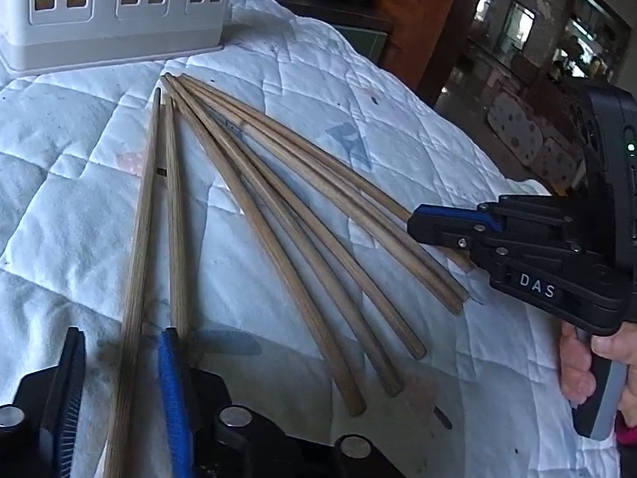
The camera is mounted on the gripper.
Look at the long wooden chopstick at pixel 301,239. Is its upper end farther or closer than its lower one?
farther
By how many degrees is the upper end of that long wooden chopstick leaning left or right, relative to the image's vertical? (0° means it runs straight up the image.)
left by 36°
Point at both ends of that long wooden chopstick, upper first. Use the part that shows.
184,95 and 399,393
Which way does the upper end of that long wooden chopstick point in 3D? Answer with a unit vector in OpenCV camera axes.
(-0.57, -0.74, 0.35)
